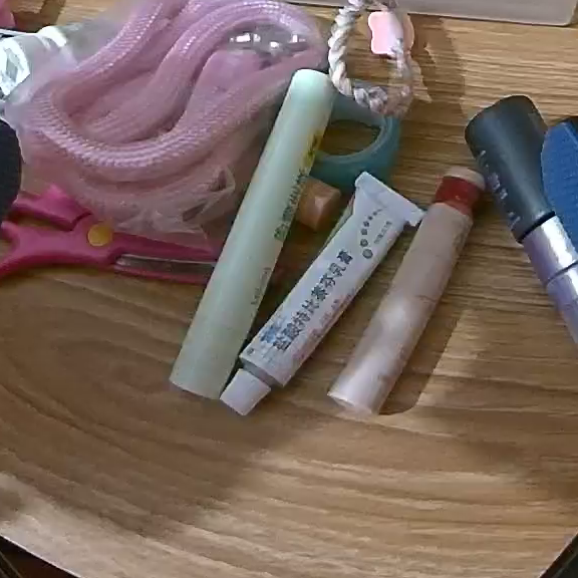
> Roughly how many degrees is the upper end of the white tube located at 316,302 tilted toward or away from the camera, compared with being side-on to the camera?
Away from the camera by 18 deg.
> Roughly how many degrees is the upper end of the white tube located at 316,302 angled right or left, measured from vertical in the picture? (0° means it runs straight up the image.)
Right by 37 deg.
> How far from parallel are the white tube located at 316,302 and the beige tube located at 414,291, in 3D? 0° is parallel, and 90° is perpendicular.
7 deg.
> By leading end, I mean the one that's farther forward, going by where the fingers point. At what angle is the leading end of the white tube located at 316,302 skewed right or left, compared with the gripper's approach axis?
Right by 38 deg.
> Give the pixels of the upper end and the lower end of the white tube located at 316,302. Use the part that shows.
396,190 and 231,407
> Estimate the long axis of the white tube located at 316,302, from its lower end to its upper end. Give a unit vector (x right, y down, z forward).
(0.58, -0.77, 0.28)
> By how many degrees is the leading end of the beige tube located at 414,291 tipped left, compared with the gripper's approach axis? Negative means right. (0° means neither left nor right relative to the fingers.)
-32
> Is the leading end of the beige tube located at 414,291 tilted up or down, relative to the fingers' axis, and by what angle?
Up by 27 deg.
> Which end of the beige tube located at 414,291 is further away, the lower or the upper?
The upper end.
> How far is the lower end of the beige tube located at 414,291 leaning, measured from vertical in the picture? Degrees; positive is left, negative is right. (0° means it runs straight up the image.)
25
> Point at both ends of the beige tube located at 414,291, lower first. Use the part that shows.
353,410 and 468,167
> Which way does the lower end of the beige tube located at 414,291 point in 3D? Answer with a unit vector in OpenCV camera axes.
(-0.48, 0.84, -0.27)
